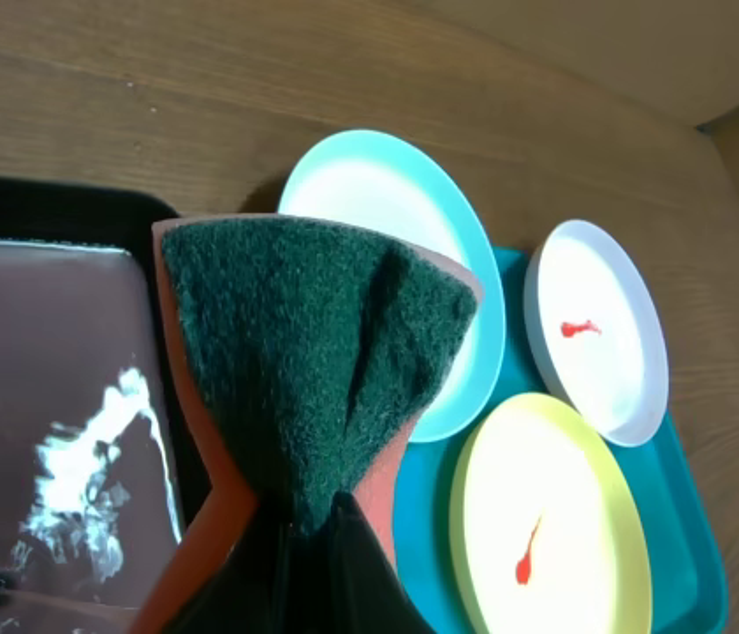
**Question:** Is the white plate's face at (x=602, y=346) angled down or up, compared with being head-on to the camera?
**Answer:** Up

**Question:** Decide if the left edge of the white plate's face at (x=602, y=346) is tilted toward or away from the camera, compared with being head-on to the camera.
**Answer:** Toward

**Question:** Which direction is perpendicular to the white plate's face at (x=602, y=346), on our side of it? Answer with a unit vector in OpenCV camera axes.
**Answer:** [0.62, -0.25, -0.74]

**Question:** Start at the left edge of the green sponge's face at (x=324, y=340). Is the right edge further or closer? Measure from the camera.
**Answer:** Further

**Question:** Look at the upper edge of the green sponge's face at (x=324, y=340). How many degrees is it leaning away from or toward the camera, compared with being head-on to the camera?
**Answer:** Toward by 5°

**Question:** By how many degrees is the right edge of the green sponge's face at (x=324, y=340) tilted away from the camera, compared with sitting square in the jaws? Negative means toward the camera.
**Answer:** 6

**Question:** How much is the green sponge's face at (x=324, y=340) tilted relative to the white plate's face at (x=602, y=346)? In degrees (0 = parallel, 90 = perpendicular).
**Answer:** 32°

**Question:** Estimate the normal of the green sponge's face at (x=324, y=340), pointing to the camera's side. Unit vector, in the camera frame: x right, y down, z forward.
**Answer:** [0.22, 0.04, -0.98]

